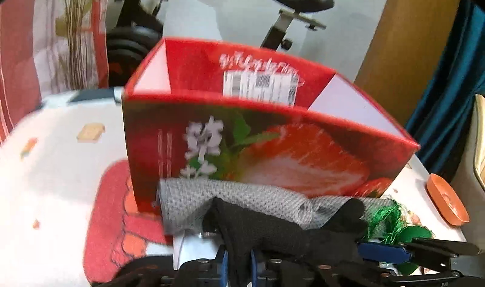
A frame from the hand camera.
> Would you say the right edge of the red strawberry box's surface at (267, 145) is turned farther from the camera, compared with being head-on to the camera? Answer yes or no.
yes
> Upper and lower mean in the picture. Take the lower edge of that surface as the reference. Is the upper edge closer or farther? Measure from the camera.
closer
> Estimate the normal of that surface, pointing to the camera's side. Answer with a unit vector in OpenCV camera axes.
[0.16, 0.58, -0.80]
